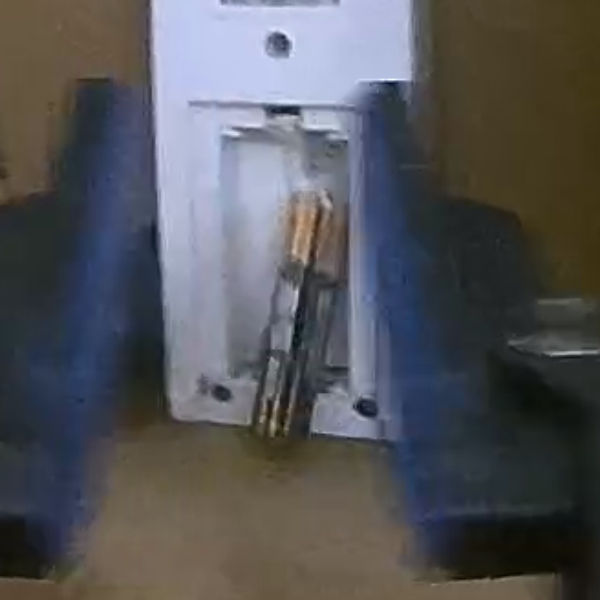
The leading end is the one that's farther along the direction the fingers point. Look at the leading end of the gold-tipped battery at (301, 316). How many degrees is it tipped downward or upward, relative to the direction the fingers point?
up by 72 degrees

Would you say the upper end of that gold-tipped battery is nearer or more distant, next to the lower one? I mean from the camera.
nearer

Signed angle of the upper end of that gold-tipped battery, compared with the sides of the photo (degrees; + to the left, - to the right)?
-10

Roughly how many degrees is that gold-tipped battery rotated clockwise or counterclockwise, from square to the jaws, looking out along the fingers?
CW by 9 degrees

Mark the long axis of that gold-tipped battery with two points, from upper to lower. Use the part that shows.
(323, 186) and (277, 445)

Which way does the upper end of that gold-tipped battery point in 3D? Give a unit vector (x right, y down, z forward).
x=0.15, y=-0.92, z=-0.35

